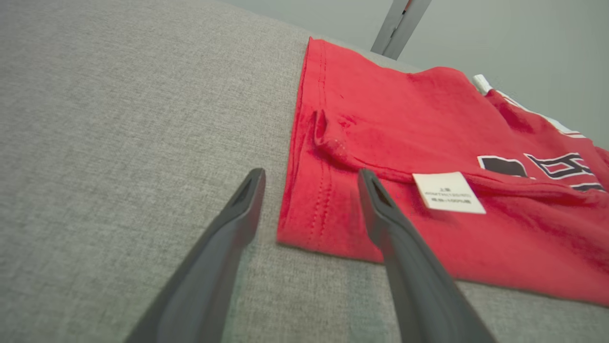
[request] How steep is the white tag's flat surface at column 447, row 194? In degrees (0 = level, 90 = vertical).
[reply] 27 degrees
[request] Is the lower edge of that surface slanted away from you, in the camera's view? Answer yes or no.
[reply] no
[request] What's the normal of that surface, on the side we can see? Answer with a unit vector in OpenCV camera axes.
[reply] (-0.11, -0.79, -0.60)
